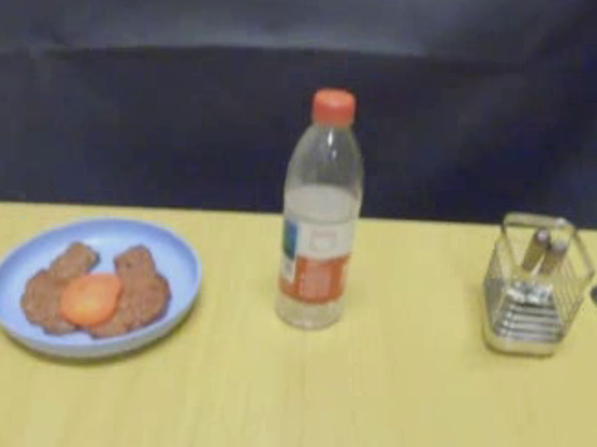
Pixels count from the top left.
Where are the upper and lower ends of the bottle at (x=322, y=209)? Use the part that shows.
(x=335, y=89) and (x=308, y=329)
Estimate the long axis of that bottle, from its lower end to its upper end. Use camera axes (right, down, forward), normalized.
(0.07, -0.90, -0.43)
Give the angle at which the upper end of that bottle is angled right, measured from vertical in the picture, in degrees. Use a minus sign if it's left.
6
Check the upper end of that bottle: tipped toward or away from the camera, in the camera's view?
Toward
